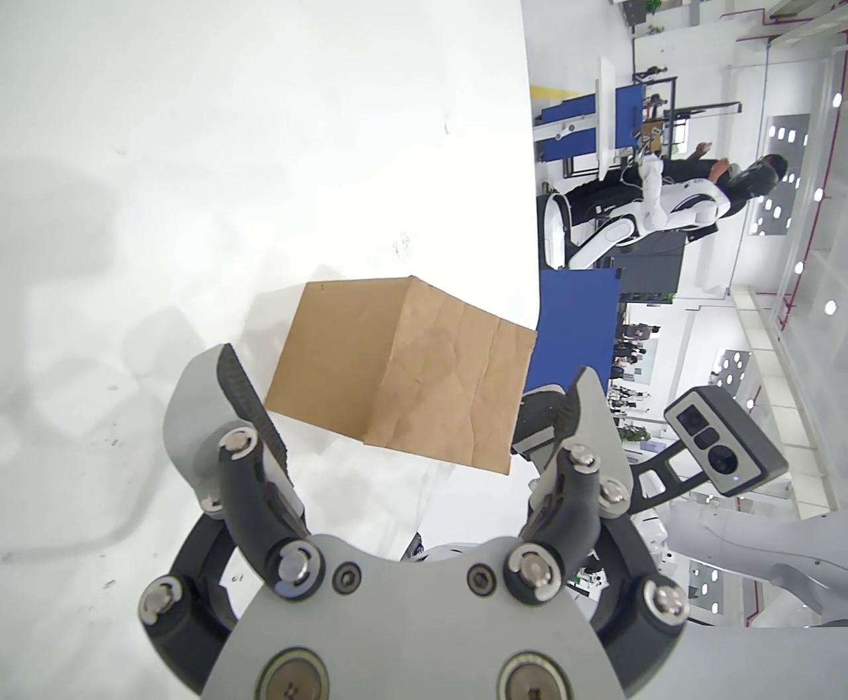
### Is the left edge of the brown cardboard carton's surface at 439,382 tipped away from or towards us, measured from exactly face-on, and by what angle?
35° towards

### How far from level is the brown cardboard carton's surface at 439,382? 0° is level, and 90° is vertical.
26°

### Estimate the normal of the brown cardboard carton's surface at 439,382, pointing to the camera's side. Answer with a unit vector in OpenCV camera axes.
x=0.53, y=0.03, z=-0.85

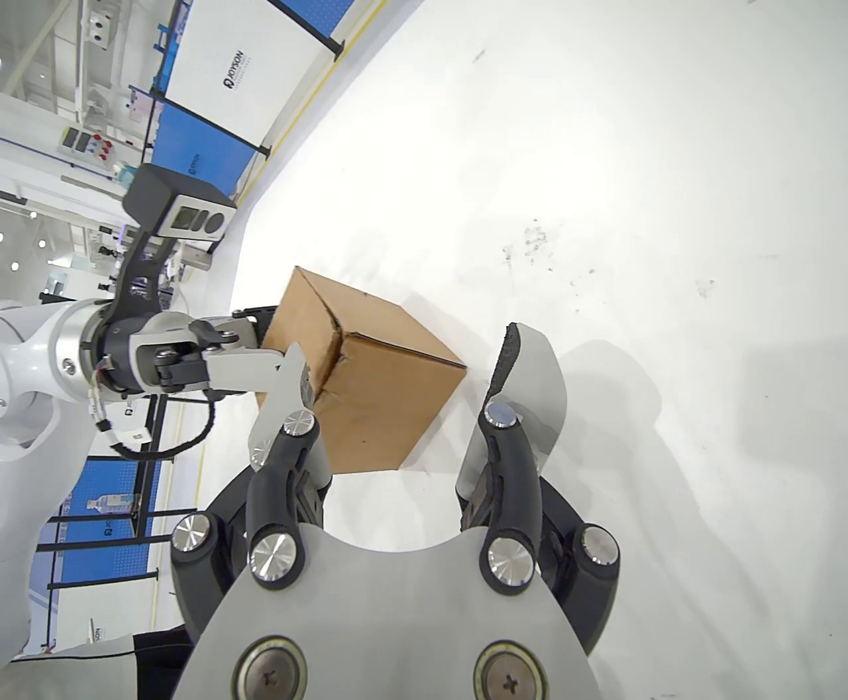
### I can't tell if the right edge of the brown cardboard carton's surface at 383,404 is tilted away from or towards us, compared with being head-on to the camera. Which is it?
away

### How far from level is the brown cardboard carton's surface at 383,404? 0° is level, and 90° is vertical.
86°

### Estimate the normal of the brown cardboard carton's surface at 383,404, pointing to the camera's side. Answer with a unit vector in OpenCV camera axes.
x=0.46, y=0.54, z=-0.71

